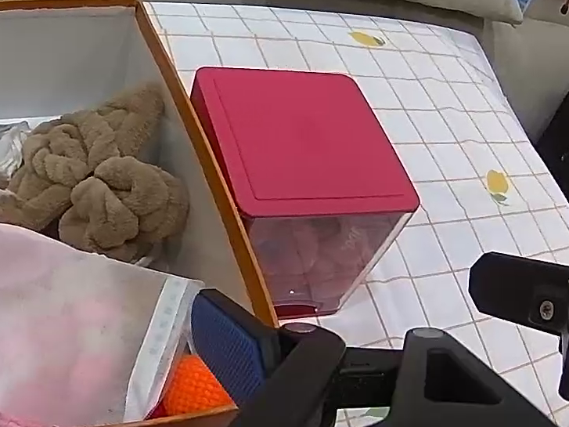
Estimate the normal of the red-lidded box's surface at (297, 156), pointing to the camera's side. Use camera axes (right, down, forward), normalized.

[0.34, -0.60, -0.72]

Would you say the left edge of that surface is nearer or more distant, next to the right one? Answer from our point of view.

nearer

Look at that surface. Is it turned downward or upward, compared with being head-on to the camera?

upward

